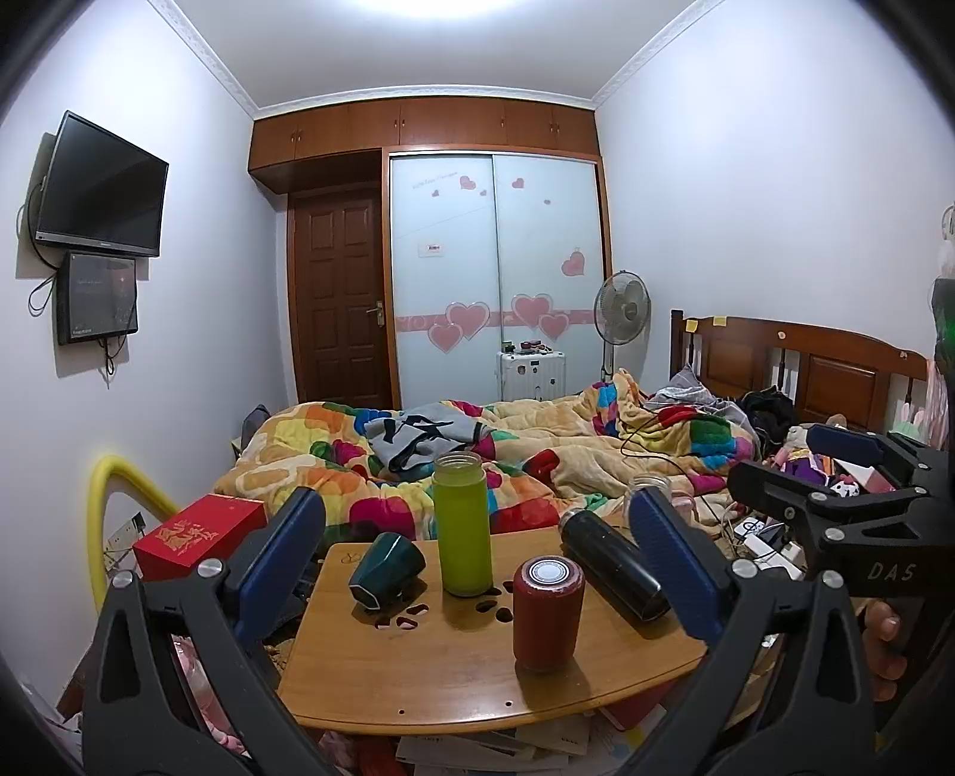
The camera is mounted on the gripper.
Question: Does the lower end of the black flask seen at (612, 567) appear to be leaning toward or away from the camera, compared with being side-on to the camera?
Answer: toward

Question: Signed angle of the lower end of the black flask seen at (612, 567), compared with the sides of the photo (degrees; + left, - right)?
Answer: -39

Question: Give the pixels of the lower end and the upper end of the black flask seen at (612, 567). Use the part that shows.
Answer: (656, 621) and (567, 512)

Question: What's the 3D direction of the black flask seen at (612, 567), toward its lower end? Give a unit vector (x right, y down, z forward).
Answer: x=0.25, y=0.28, z=-0.93

